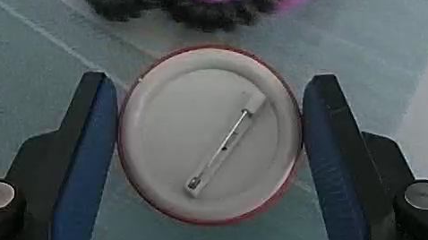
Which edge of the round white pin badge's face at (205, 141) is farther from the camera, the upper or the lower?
the upper edge
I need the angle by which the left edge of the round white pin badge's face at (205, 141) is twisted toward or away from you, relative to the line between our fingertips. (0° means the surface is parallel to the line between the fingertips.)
away from me by 3 degrees
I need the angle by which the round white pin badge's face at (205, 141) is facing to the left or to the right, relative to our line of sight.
to the left by 3 degrees
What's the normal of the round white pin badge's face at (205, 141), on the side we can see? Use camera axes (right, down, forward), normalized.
(-0.04, -0.24, -0.97)
